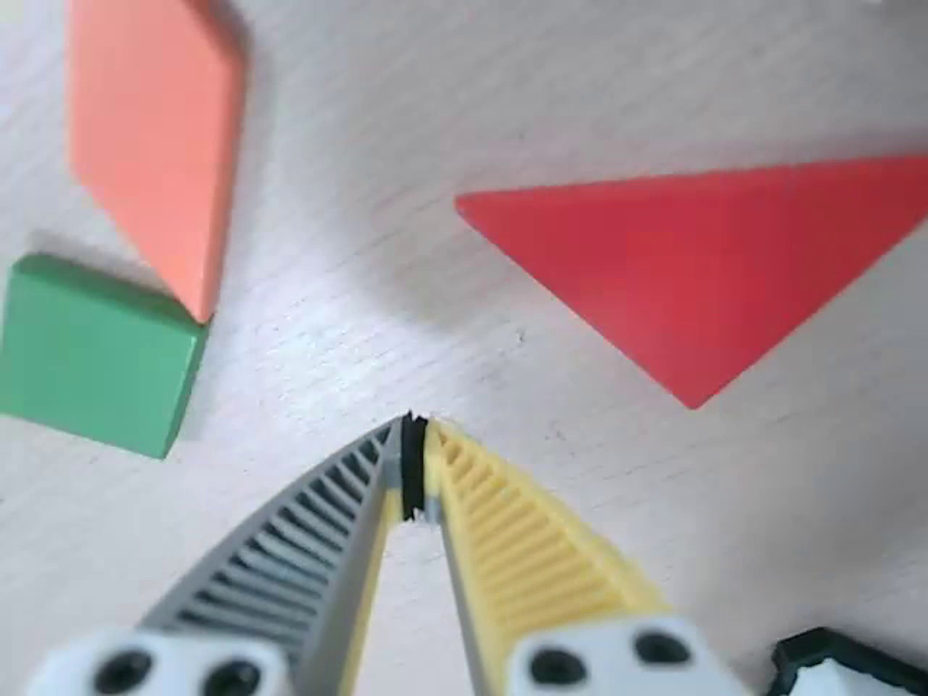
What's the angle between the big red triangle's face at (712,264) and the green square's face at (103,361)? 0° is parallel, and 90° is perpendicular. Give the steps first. Normal (right, down, forward): [0.05, 0.48, -0.88]
Other normal: [0.07, 0.50, -0.86]
Result: 2 degrees
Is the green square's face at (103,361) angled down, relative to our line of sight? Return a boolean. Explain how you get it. Normal (right, down, forward): [0.07, 0.50, -0.86]
Result: True
